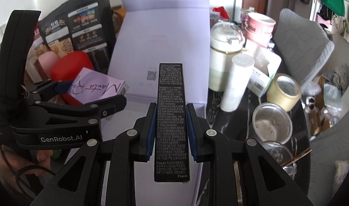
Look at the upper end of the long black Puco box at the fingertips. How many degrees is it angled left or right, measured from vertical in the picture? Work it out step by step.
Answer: Ends: upper column 172, row 63; lower column 171, row 182
Result: 0°.
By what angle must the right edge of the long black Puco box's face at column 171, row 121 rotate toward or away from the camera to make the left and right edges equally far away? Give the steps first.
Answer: Normal (right, down, forward): (-0.02, -0.50, -0.86)
Result: Turn it 3° away from the camera.
